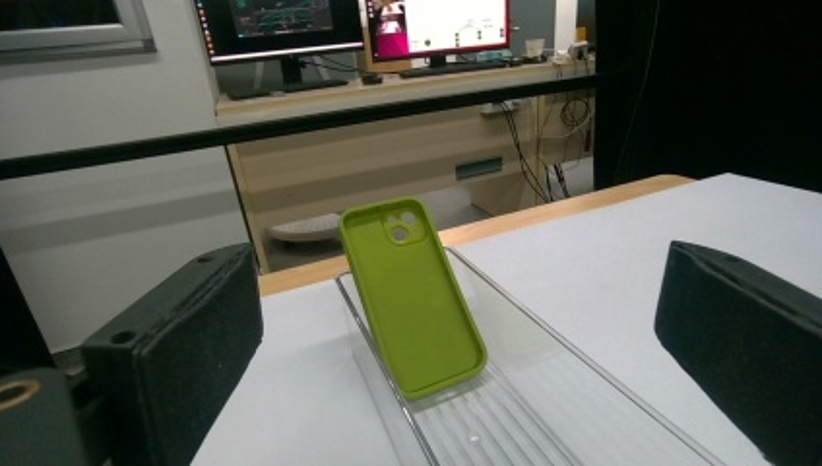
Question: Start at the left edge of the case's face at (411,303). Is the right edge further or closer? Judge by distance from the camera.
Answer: further

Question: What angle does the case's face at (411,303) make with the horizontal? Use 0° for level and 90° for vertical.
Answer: 42 deg

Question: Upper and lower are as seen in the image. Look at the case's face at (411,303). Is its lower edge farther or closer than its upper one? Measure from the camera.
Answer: closer

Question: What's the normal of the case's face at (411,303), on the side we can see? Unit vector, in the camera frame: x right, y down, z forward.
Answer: (0.16, -0.45, -0.88)

